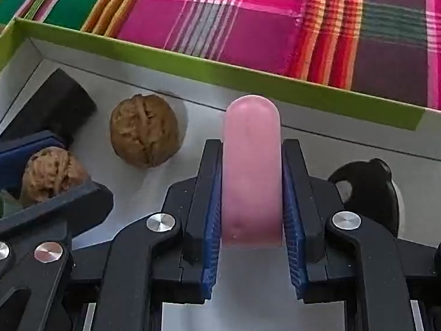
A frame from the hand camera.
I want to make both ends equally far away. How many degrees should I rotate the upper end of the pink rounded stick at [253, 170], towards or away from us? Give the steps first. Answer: Ends: upper [252, 94]; lower [253, 246]
Axis, lower to upper (right, down, forward): x=0.01, y=-0.99, z=0.10
Result: turn it 5 deg towards us
